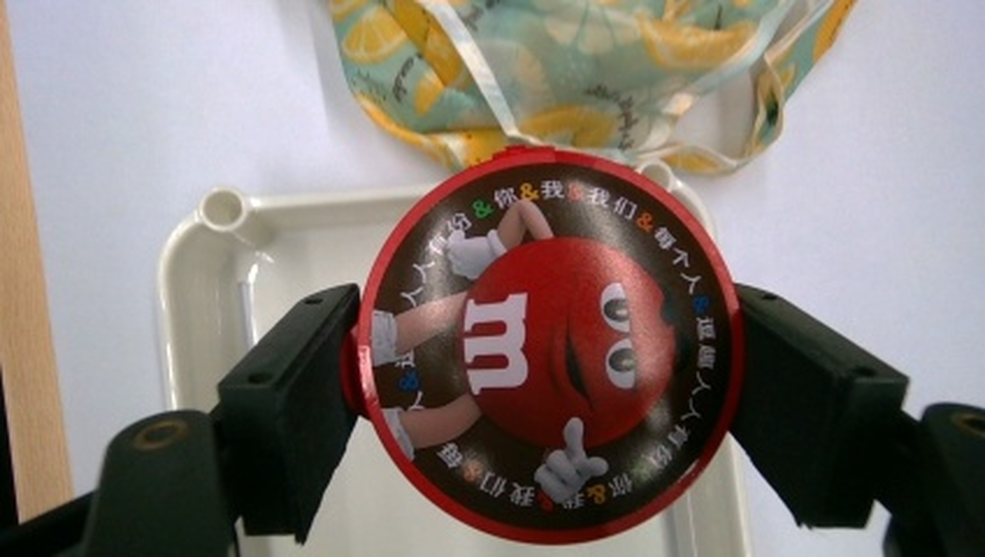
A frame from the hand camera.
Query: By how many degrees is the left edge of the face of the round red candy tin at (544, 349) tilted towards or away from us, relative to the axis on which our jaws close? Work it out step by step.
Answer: Normal (right, down, forward): x=0.03, y=-0.02, z=-1.00
Line between the fingertips: x=1.00, y=0.01, z=0.01
Result: Towards us by 1°.
